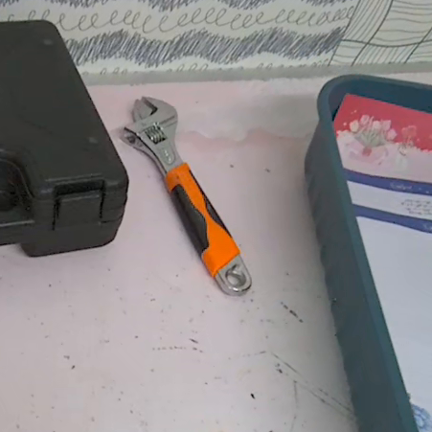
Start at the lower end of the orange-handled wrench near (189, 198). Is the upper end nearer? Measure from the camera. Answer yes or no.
No.

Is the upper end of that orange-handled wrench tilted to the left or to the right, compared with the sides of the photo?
To the left.

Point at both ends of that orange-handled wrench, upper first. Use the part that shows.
(136, 100) and (241, 294)

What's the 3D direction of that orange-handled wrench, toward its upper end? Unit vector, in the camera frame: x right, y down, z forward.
x=-0.41, y=-0.70, z=0.58

